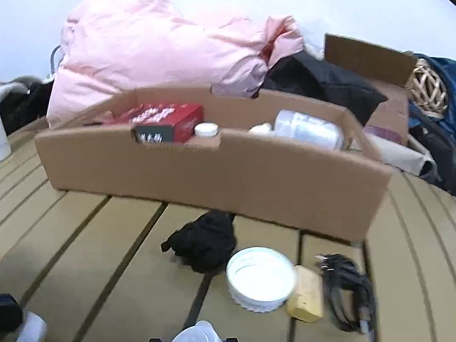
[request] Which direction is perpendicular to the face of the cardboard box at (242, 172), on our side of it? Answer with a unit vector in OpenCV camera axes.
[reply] (-0.23, 0.45, -0.86)
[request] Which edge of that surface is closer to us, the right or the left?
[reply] right
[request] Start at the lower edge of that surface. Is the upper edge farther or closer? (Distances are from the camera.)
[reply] closer
